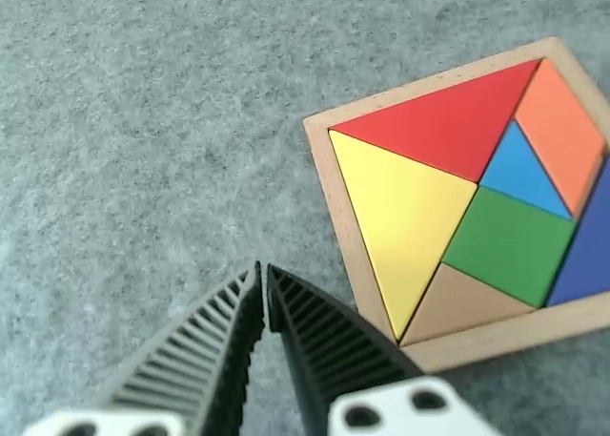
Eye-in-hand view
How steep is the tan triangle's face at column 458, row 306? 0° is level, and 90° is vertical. 2 degrees
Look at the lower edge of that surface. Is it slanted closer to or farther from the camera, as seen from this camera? Closer
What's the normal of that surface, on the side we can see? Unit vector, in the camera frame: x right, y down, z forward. (-0.21, -0.38, -0.90)
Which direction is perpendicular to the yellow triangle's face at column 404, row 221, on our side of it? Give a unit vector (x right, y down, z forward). (-0.23, -0.38, -0.90)
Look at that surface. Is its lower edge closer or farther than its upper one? Closer
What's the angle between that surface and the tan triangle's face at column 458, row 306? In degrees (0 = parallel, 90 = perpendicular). 1 degree
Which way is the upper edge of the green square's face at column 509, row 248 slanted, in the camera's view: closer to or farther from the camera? Farther
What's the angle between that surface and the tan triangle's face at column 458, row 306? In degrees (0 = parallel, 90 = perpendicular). 1 degree
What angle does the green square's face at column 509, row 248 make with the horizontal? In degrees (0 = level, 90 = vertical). 1 degree
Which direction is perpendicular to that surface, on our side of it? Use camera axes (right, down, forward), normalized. (-0.20, -0.39, -0.90)
